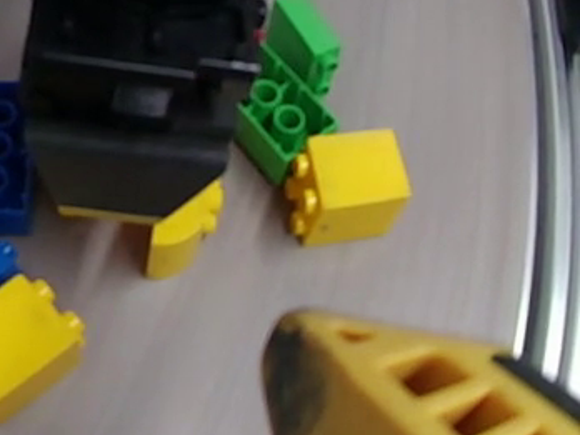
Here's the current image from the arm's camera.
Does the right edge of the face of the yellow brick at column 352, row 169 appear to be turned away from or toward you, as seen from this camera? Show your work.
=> Normal (right, down, forward): (0.21, -0.46, -0.86)
Result: away from me
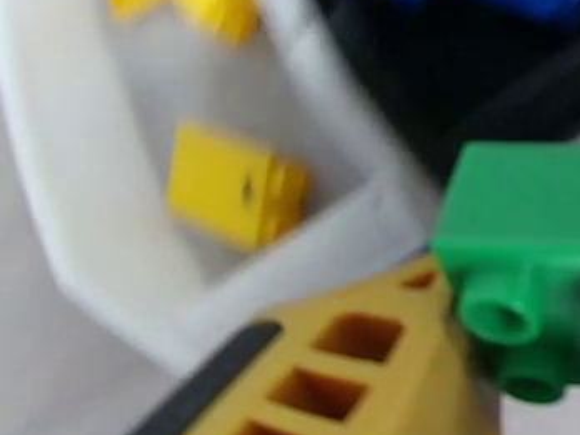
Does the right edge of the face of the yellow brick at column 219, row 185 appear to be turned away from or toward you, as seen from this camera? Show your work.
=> Normal (right, down, forward): (-0.47, 0.02, -0.88)
Result: toward me
